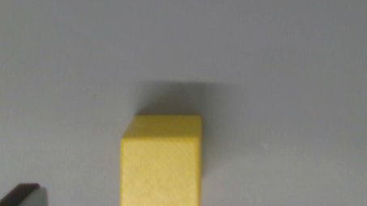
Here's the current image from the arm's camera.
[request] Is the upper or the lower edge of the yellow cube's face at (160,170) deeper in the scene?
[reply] the lower edge
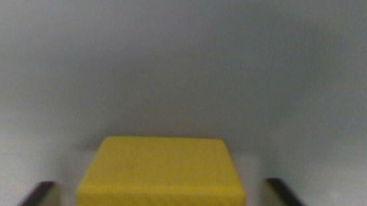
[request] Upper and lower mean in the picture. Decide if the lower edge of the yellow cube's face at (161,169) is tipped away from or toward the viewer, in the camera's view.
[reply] toward the viewer
